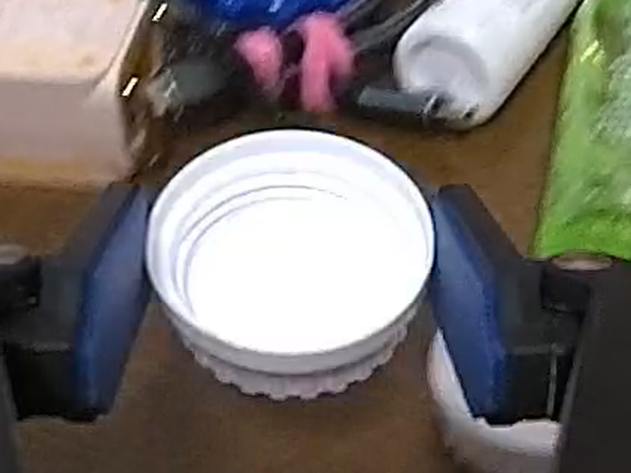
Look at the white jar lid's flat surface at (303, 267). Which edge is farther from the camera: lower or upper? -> upper
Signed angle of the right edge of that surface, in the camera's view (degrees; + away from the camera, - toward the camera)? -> -3
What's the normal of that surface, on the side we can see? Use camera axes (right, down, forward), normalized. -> [-0.04, -0.62, -0.78]
